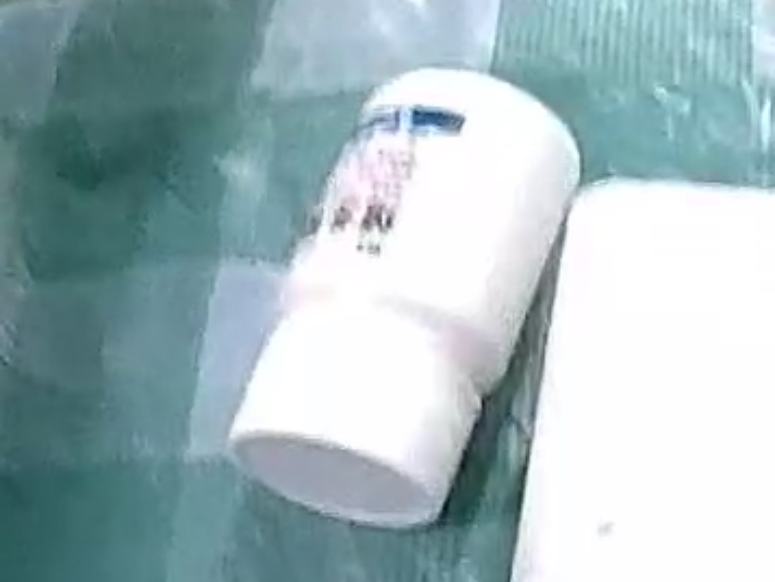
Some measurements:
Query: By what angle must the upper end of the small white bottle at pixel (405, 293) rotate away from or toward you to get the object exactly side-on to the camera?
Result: turn it 22 degrees toward me
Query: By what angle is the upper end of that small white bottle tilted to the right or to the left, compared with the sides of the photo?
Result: 23 degrees to the right
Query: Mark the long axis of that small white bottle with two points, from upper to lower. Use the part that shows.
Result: (500, 80) and (318, 511)
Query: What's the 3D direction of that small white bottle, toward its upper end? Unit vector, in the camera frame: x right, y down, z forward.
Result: (0.33, -0.87, 0.37)
